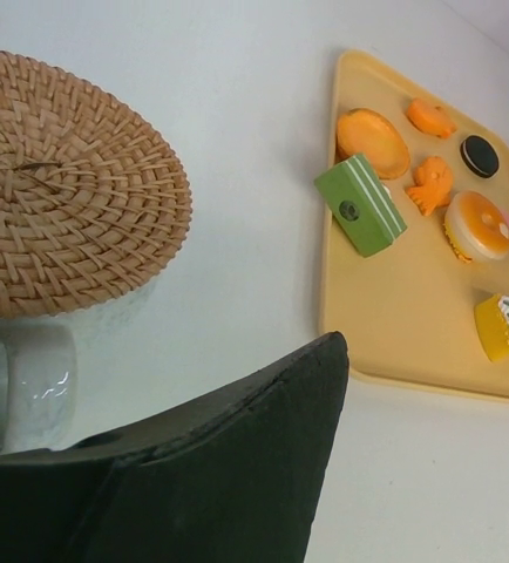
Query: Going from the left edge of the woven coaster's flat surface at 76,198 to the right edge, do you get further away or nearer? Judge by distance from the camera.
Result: further away
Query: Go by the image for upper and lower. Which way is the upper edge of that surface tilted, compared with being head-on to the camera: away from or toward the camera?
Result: away
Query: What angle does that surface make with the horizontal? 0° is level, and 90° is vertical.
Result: 1 degree
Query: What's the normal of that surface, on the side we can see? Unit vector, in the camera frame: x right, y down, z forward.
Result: x=0.38, y=-0.42, z=-0.82
